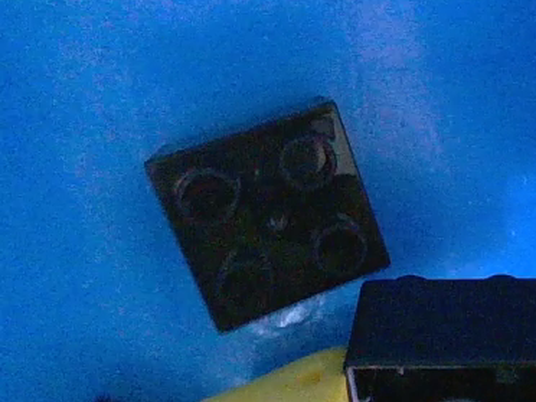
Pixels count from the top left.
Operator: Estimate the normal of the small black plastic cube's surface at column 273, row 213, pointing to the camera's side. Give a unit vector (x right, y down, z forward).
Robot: [0.00, 0.21, -0.98]
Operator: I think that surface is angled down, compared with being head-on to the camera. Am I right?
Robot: yes
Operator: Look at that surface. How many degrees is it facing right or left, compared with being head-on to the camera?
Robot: 1° right
